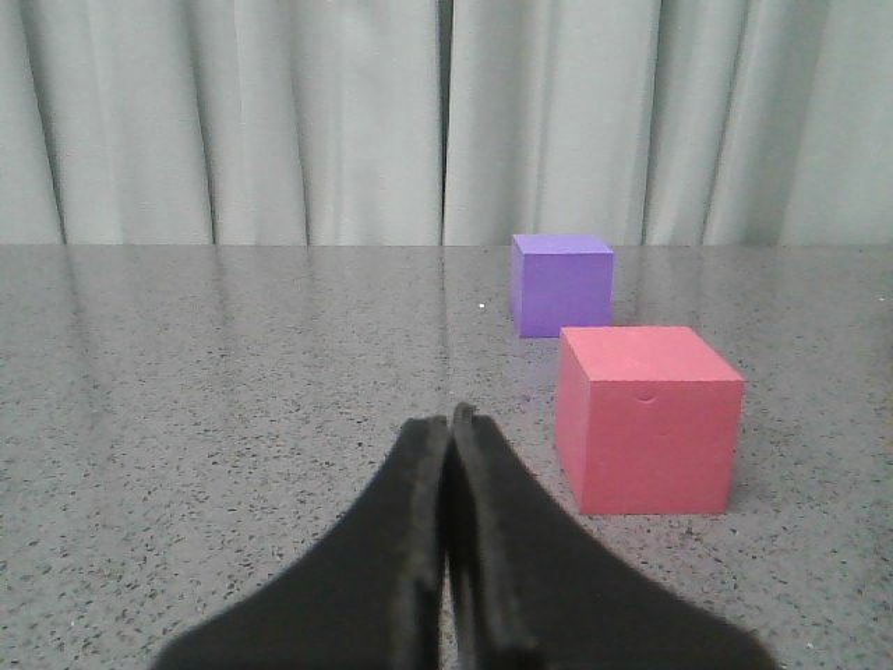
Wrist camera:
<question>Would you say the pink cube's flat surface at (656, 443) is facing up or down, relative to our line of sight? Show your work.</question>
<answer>Normal (right, down, forward): x=0.00, y=0.36, z=-0.93
Result: down</answer>
